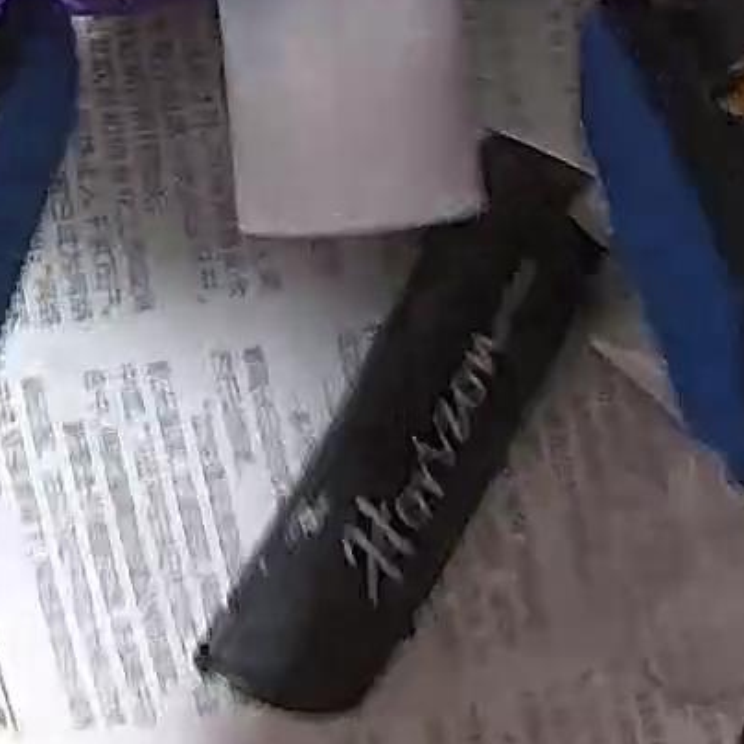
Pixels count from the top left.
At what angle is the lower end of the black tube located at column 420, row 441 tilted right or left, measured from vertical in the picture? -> left by 27°
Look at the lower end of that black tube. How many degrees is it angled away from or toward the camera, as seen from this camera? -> away by 2°
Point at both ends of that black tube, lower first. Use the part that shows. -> column 269, row 711 and column 554, row 155
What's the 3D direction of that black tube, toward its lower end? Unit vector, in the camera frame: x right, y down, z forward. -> (-0.43, 0.90, -0.01)
